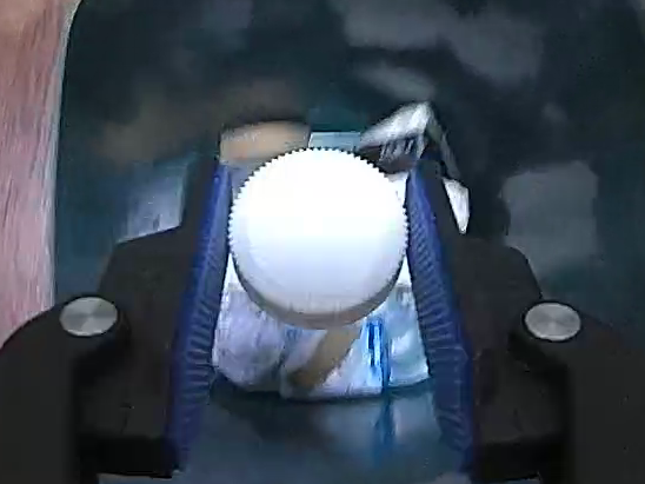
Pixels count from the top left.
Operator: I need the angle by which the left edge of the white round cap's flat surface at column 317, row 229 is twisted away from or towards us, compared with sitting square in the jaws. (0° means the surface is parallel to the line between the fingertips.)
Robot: 3 deg away.
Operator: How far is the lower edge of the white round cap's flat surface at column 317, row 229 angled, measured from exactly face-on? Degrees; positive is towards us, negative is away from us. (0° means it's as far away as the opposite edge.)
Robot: 17
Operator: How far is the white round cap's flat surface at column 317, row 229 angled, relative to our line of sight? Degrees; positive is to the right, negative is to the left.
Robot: -2
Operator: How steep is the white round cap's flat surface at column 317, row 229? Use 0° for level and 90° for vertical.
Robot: 12 deg.
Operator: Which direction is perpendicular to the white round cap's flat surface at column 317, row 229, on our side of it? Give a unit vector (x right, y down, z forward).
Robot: x=-0.02, y=-0.28, z=-0.96
